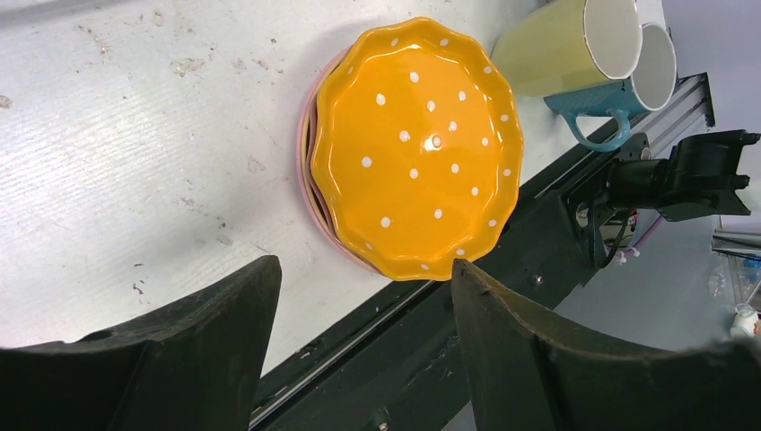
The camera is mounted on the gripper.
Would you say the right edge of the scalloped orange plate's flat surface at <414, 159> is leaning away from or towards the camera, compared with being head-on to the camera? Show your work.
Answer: Normal (right, down, forward): x=0.50, y=0.07, z=-0.86
Result: away from the camera
